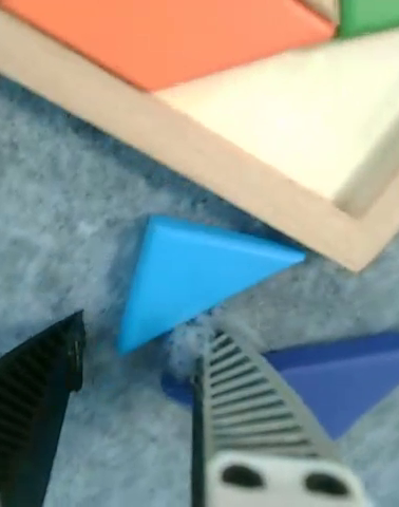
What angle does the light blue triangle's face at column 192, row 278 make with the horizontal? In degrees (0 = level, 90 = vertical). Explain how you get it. Normal (right, down, forward): (0.17, 0.49, -0.86)
Up: (0.20, 0.45, -0.87)
Result: 2°.
